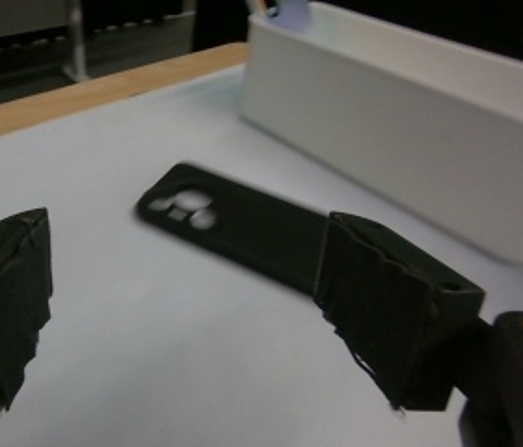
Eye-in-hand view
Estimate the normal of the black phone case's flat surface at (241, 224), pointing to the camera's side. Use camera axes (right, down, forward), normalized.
x=0.23, y=-0.71, z=-0.66
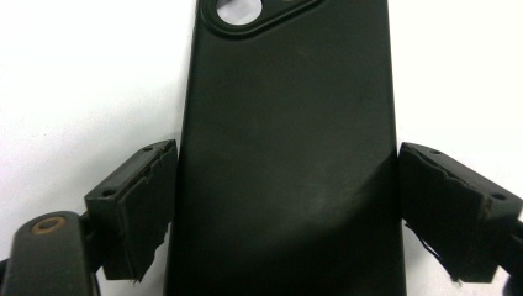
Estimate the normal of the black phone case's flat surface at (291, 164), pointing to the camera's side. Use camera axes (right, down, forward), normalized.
x=0.00, y=-0.14, z=-0.99
